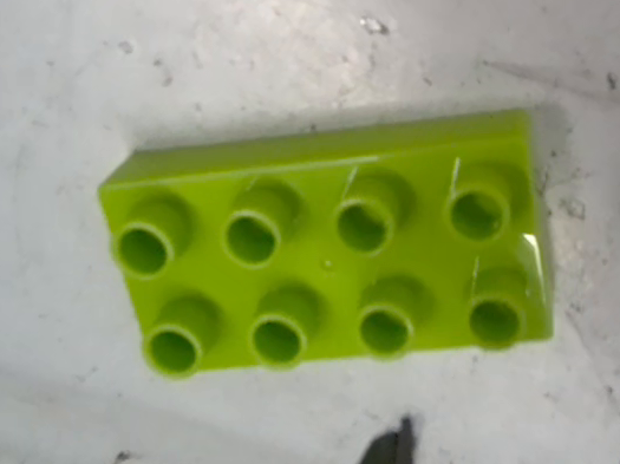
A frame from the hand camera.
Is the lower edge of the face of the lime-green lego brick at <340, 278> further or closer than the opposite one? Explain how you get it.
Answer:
Normal (right, down, forward): [-0.28, 0.48, -0.83]
Result: Further
